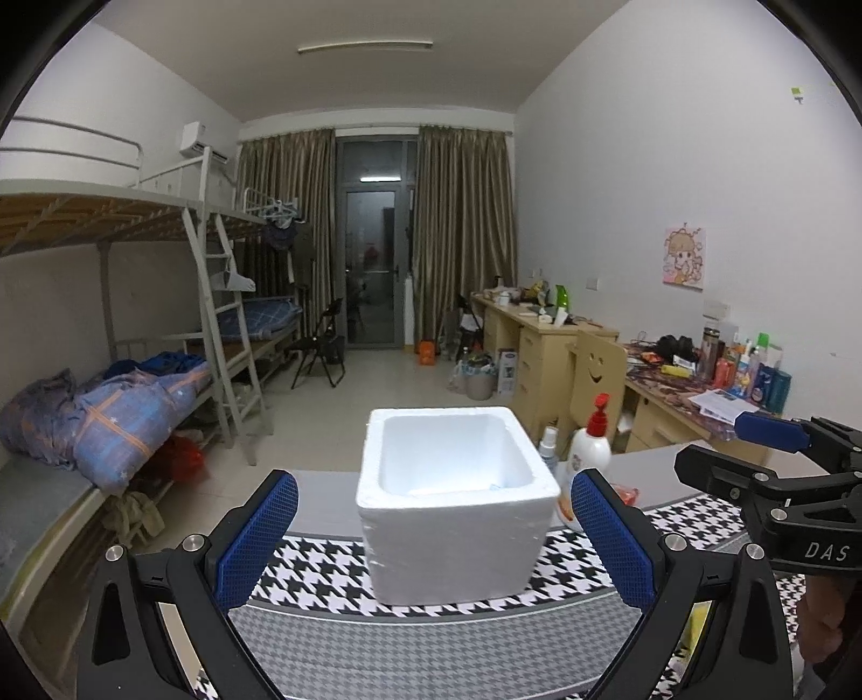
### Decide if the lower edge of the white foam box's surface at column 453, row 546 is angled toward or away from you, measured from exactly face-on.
away

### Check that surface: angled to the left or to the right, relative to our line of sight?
right

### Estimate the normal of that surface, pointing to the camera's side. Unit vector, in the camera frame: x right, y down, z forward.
(0.08, 0.27, -0.96)

